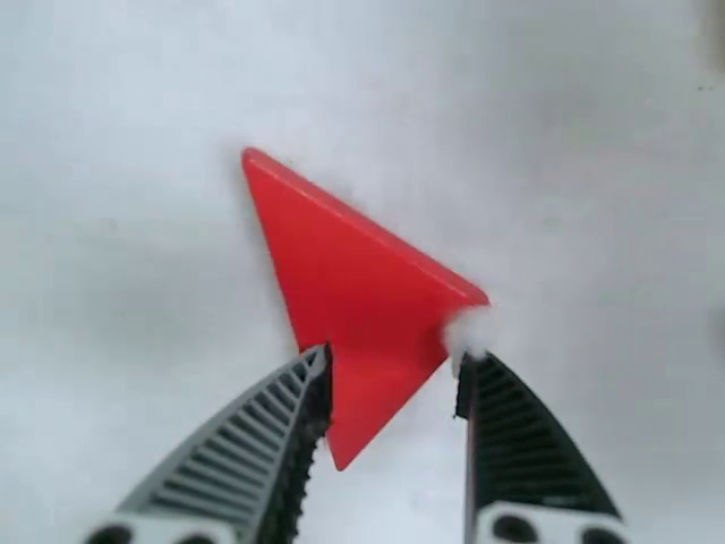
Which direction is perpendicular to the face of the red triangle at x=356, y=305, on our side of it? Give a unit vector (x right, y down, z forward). x=-0.09, y=0.45, z=-0.89
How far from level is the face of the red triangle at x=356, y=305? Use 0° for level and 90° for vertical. 5°
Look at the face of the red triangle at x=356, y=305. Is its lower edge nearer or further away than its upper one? further away
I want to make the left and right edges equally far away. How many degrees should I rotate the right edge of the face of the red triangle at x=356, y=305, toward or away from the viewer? turn it away from the viewer by 7°
